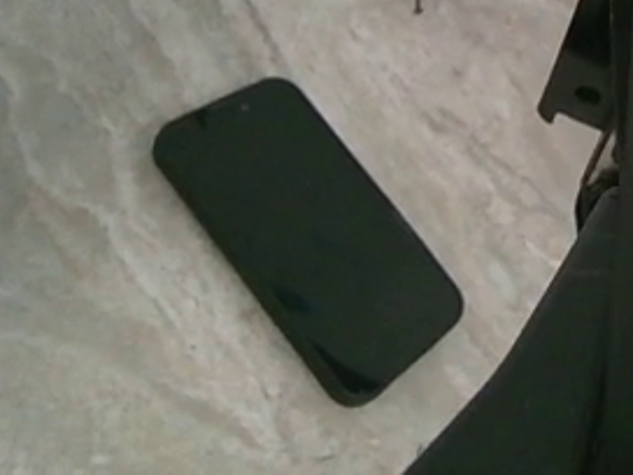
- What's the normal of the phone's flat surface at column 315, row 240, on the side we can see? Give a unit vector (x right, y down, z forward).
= [0.33, -0.41, -0.85]
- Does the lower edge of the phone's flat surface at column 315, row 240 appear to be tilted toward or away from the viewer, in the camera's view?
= Toward
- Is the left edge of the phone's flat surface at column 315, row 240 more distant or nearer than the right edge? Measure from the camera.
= Nearer
